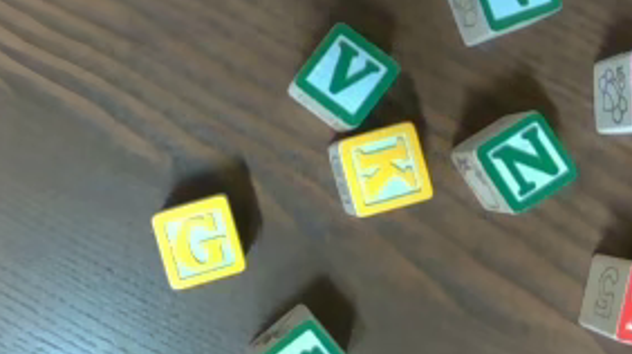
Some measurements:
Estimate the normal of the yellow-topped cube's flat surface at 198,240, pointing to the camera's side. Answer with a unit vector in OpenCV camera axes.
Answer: (0.12, 0.01, -0.99)
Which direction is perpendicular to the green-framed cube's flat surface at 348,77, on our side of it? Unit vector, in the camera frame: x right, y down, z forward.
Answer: (0.11, 0.00, -0.99)
